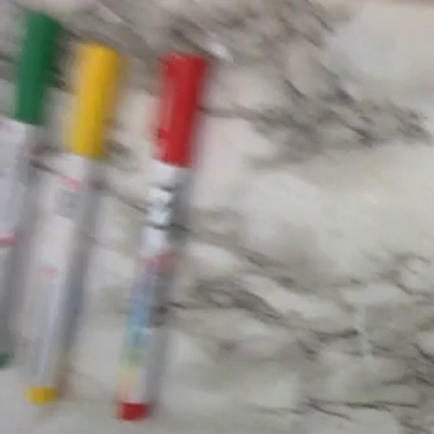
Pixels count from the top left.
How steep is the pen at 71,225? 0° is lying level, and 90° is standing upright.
1°
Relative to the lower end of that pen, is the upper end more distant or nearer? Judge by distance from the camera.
Nearer
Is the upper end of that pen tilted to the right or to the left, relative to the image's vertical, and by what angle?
Right by 9°
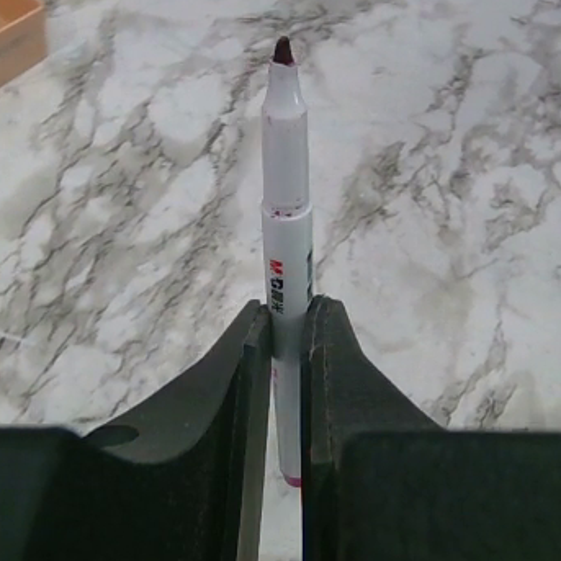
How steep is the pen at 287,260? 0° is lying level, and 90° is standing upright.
61°
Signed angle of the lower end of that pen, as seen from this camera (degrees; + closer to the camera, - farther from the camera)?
-43
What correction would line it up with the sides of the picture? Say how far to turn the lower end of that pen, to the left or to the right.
Turn it left by 1°
